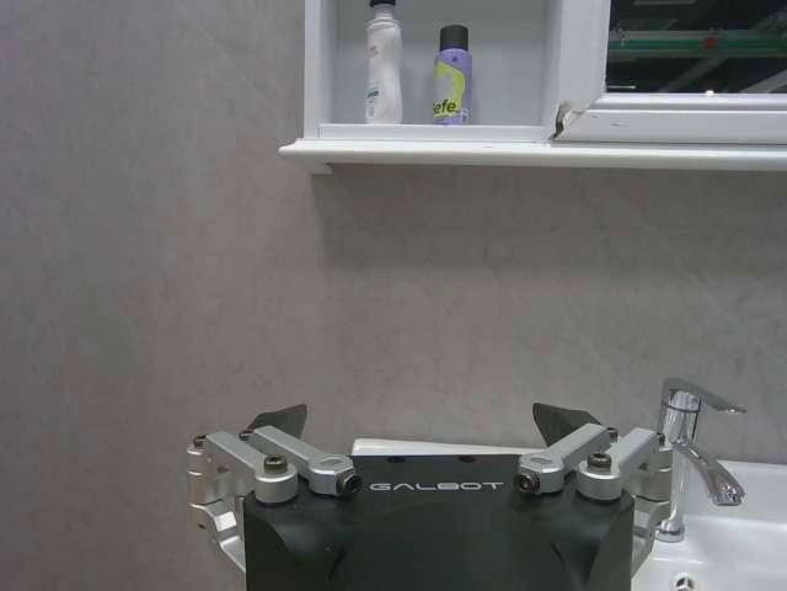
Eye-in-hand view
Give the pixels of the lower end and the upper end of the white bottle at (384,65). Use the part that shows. (383,124) and (385,0)
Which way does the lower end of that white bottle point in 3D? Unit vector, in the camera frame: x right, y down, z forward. (-0.02, 1.00, 0.01)
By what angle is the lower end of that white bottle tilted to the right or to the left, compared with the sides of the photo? to the left by 1°
